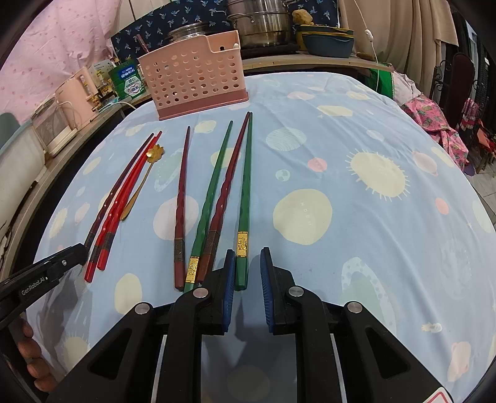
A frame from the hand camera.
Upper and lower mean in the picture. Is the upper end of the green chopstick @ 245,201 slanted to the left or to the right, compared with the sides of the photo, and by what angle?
Right by 4°.
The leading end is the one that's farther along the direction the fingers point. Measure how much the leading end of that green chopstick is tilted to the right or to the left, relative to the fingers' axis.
Right by 2°.
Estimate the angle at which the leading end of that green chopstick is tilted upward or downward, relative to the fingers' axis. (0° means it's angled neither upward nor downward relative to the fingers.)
Up by 37°.
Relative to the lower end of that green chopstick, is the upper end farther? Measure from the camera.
Yes.
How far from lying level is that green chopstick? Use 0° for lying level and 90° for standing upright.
1°.
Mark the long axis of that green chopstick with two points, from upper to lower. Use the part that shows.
251,112 and 239,290
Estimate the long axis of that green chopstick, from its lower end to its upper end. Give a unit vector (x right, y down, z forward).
x=0.04, y=-0.76, z=0.65
